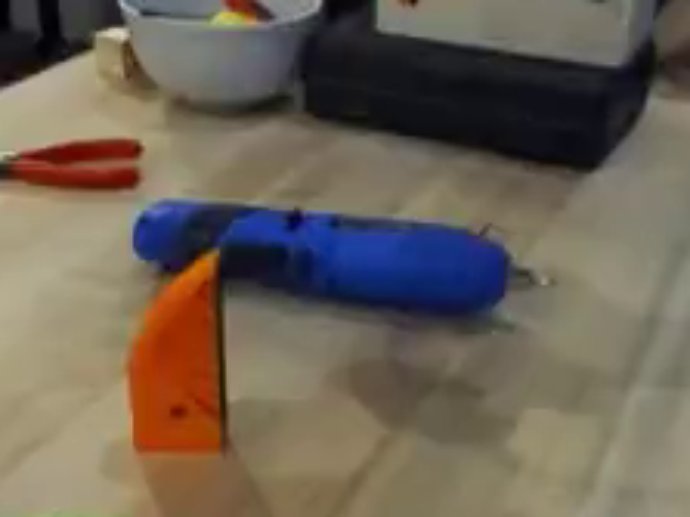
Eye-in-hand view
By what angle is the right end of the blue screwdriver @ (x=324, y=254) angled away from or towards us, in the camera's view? 18 degrees towards
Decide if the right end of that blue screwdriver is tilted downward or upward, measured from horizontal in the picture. Down
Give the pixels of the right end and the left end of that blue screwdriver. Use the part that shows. (x=510, y=285) and (x=135, y=221)
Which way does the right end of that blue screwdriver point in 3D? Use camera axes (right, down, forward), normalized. [0.95, 0.16, -0.28]
